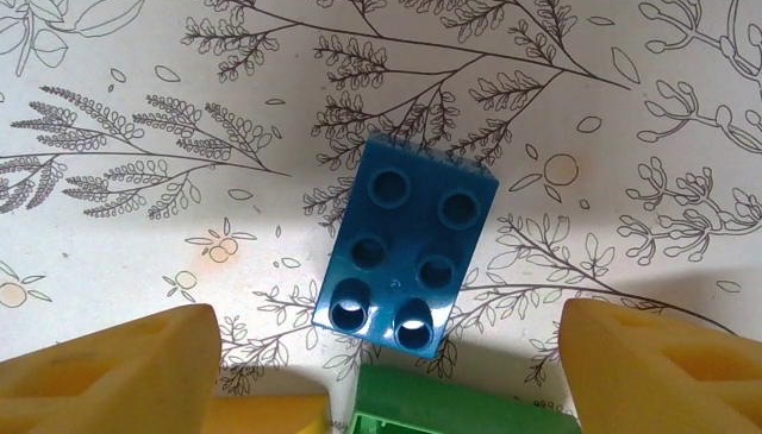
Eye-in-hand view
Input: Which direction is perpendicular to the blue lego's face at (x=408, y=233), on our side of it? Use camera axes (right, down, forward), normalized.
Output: x=-0.06, y=0.33, z=-0.94
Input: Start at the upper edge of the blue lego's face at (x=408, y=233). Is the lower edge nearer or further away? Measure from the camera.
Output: further away
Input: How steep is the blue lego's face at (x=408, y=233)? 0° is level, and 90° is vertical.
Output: 2°
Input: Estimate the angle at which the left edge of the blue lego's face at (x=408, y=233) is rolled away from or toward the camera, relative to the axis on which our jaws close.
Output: 3° away from the camera
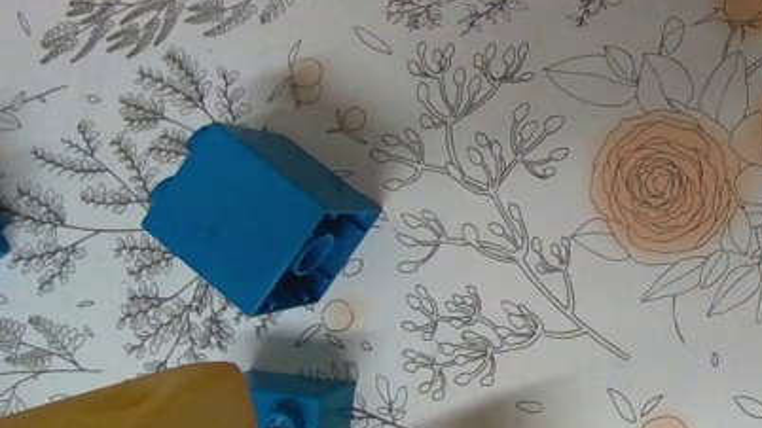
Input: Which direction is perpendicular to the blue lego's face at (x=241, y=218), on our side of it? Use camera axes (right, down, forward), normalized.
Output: x=-0.41, y=0.02, z=-0.91
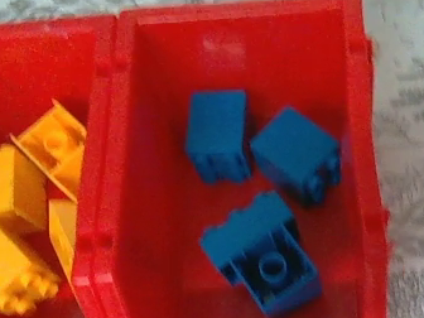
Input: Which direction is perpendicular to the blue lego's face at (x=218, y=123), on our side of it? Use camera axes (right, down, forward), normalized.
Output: x=-0.26, y=-0.51, z=-0.82
